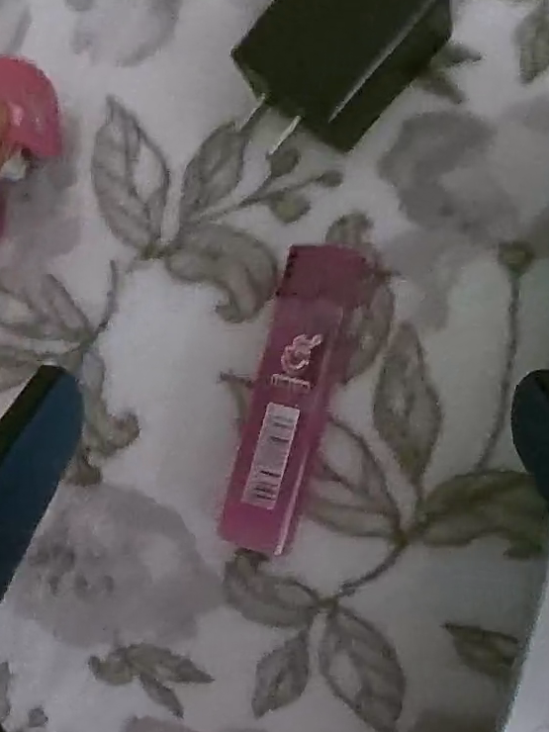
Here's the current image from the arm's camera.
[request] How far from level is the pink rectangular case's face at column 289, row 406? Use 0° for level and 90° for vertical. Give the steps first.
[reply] Normal (right, down, forward): (-0.15, -0.02, -0.99)
Up: (-0.22, -0.07, -0.97)
Result: 5°
